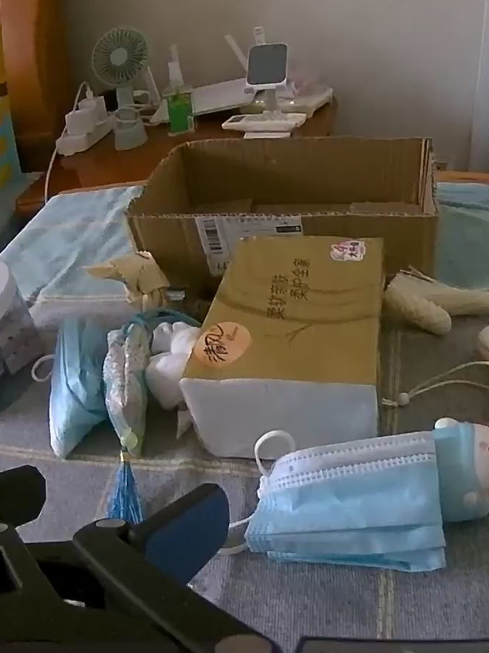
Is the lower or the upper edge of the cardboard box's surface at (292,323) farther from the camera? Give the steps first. Normal (right, down, forward): x=-0.16, y=-0.76, z=-0.63
Result: Upper
